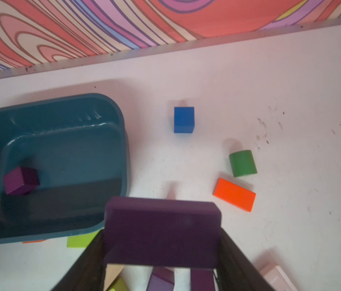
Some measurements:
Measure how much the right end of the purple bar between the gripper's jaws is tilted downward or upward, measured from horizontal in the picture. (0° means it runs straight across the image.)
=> 3° downward
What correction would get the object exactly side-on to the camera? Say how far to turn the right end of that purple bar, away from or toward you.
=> Turn it 5° toward me
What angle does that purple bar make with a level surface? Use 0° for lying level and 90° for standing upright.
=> 9°
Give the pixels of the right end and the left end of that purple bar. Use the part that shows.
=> x=223, y=237 and x=101, y=230
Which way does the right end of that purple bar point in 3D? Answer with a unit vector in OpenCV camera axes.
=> x=0.99, y=0.08, z=0.11
